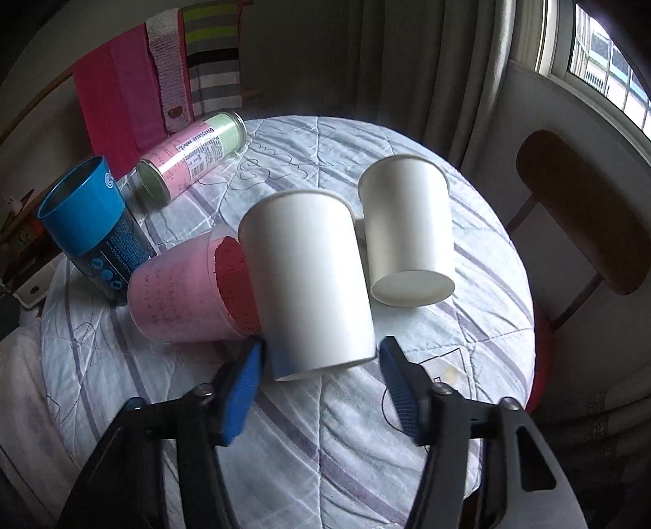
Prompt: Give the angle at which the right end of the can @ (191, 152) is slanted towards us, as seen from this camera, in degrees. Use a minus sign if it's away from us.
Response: -29

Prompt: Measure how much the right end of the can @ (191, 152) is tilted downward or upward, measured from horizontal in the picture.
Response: 35 degrees up

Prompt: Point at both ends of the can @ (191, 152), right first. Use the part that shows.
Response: (242, 120) and (144, 190)

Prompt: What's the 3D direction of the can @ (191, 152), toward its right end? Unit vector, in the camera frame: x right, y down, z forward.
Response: (0.48, -0.71, 0.51)

